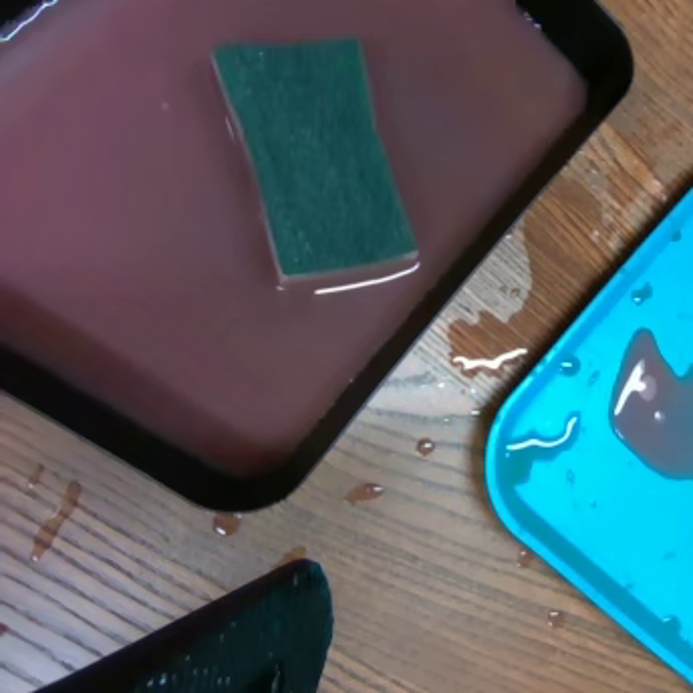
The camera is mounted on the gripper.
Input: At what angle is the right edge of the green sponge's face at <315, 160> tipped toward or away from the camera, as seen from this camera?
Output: away by 1°
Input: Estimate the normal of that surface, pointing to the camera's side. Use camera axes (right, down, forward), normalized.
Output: x=0.04, y=-0.02, z=-1.00
